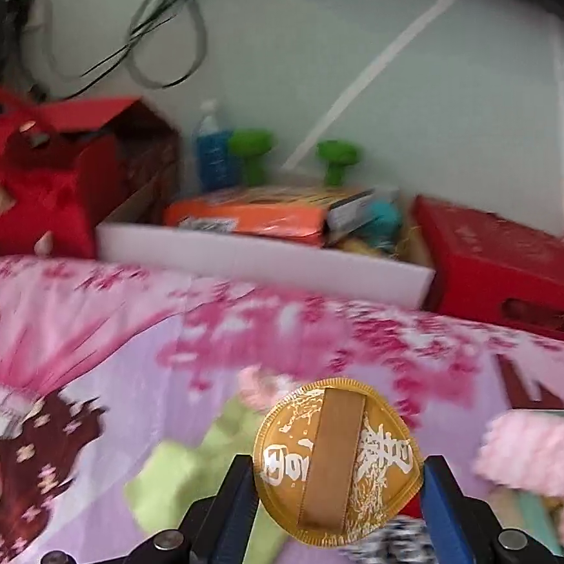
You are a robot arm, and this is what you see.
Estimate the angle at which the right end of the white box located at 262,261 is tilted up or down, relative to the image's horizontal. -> down by 9 deg
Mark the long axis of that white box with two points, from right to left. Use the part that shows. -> 429,295 and 95,239
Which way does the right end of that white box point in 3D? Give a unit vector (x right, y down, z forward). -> x=0.98, y=0.18, z=-0.03
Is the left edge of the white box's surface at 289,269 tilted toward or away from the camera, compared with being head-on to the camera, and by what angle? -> away from the camera by 4 deg
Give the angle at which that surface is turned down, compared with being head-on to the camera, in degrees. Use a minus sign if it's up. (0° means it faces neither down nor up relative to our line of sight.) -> 18
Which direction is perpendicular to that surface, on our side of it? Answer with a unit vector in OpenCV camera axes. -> x=-0.08, y=0.33, z=-0.94
